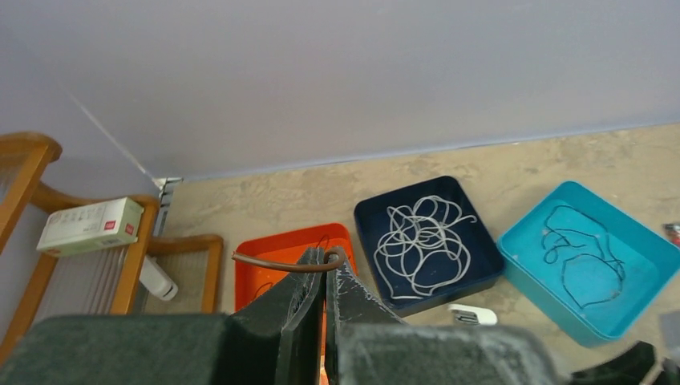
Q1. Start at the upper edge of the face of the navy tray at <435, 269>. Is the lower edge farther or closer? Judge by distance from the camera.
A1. Closer

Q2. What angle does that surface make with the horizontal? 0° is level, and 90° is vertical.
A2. 2°

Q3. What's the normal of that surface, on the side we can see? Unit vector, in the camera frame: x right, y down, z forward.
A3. x=-0.12, y=-0.54, z=-0.84

